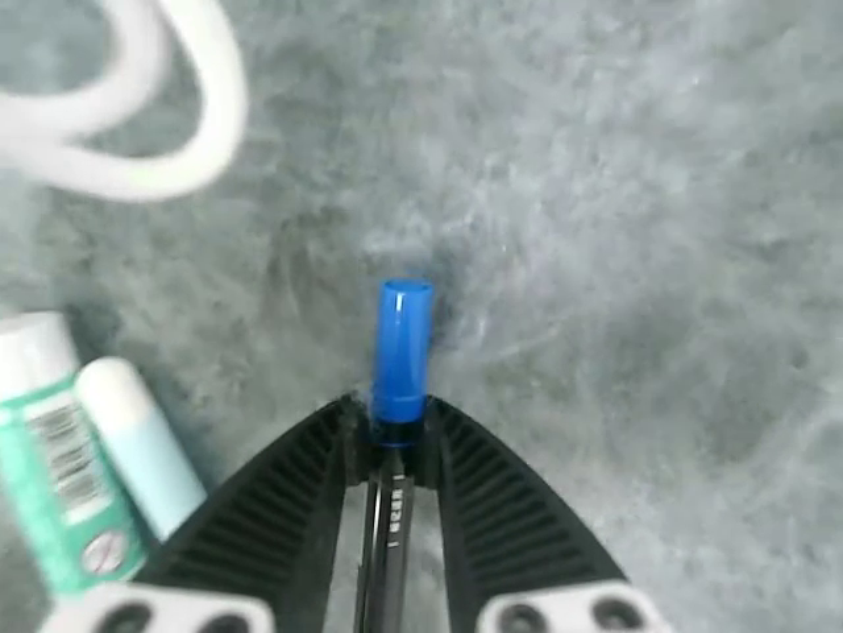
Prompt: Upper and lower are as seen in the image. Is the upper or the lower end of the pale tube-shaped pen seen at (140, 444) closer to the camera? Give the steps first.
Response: Ends: upper (93, 361); lower (187, 525)
Axis, lower to upper (right, down, forward): x=-0.31, y=-0.89, z=-0.33
Result: Upper.

